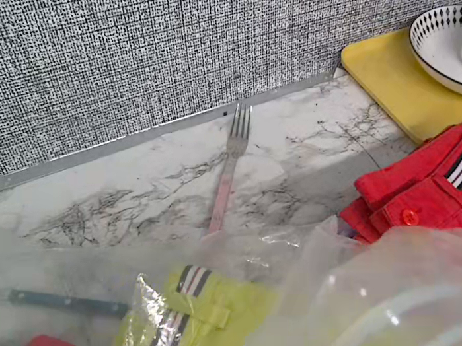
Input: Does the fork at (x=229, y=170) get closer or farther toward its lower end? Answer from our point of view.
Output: closer
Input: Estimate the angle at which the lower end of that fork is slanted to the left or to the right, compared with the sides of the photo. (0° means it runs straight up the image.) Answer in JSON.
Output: {"direction": "left", "degrees": 15}
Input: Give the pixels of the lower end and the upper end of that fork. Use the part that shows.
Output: (x=212, y=235) and (x=246, y=105)
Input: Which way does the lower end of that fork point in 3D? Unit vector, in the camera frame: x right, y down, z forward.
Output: x=-0.20, y=0.74, z=-0.65
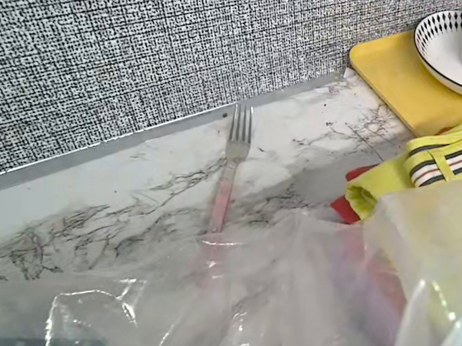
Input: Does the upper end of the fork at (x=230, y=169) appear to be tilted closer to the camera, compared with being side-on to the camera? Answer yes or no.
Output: no
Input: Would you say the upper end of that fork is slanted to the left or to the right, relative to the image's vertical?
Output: right
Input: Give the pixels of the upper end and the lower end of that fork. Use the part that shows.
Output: (x=248, y=106) and (x=212, y=233)
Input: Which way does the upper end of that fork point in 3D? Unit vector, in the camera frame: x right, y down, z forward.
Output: x=0.21, y=-0.74, z=0.63
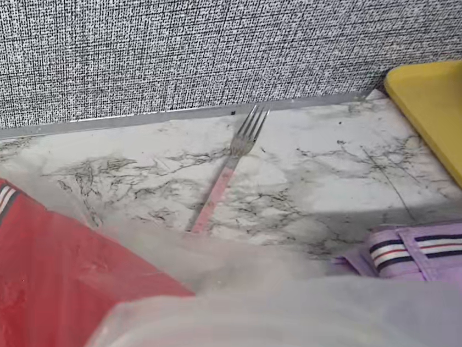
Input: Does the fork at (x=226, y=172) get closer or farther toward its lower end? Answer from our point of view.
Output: closer
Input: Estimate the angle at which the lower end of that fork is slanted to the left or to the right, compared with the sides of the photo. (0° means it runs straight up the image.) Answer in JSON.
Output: {"direction": "left", "degrees": 27}
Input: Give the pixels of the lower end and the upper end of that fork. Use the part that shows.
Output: (x=194, y=234) and (x=262, y=103)
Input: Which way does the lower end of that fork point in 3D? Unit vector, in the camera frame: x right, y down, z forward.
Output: x=-0.29, y=0.65, z=-0.71
